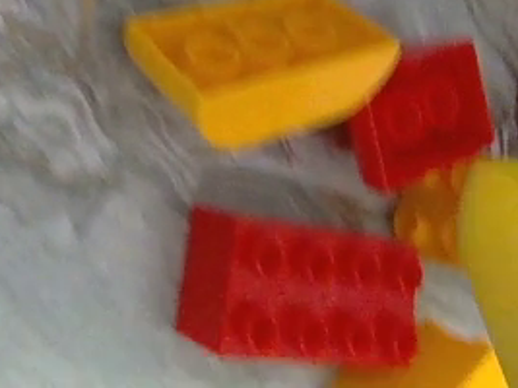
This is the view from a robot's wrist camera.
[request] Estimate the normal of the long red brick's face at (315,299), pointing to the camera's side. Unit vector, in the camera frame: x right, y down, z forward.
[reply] x=0.62, y=0.12, z=-0.78
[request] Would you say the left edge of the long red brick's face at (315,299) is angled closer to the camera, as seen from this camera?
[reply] Yes
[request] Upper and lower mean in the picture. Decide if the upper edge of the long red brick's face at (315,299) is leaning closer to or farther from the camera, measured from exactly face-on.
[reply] Closer
